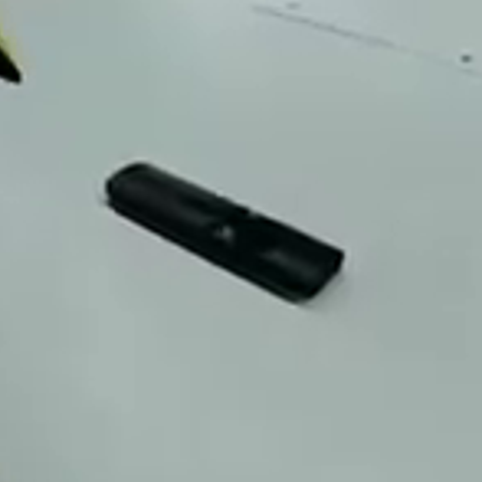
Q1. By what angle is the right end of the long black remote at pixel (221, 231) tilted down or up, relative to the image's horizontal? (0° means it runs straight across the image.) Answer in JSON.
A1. {"direction": "down", "degrees": 24}

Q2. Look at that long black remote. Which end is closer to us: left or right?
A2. right

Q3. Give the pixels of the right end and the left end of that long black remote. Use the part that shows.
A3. (335, 281) and (108, 180)

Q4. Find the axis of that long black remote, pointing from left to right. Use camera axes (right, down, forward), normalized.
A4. x=0.81, y=0.36, z=-0.47

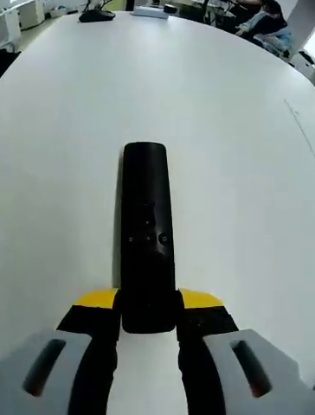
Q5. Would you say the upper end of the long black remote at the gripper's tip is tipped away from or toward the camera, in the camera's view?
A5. away

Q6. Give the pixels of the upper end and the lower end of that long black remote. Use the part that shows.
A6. (146, 142) and (147, 332)

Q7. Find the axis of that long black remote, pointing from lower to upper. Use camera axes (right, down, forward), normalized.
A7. x=-0.02, y=-0.94, z=0.34

